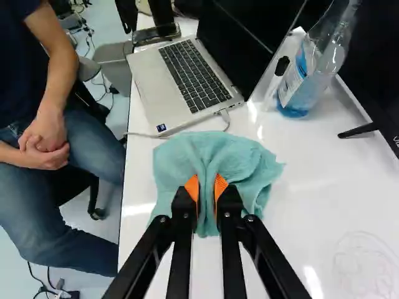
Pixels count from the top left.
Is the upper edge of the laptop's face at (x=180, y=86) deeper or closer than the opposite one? deeper
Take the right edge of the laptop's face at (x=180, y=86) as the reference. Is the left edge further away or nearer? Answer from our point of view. further away
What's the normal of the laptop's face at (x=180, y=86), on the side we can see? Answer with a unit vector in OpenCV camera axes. x=-0.08, y=-0.45, z=-0.89
